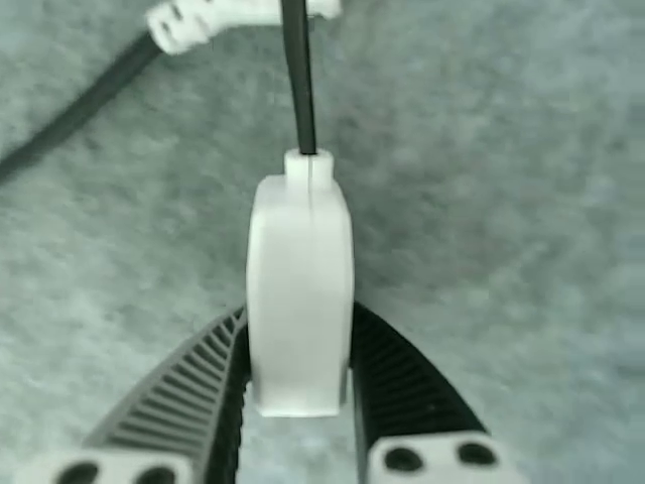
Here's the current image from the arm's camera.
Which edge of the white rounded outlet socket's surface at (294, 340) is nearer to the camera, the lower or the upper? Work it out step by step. Normal (right, down, forward): (-0.02, 0.38, -0.92)
Result: Upper.
